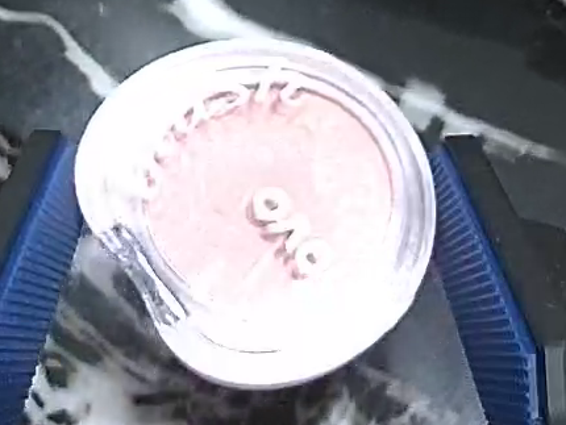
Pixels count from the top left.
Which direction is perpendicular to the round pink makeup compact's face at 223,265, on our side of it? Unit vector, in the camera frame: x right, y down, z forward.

(0.00, -0.30, -0.96)

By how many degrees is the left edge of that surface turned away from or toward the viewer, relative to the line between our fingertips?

away from the viewer by 2°

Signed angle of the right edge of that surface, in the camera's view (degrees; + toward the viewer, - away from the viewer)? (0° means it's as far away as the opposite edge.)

4

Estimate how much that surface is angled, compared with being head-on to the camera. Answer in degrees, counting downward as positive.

-14

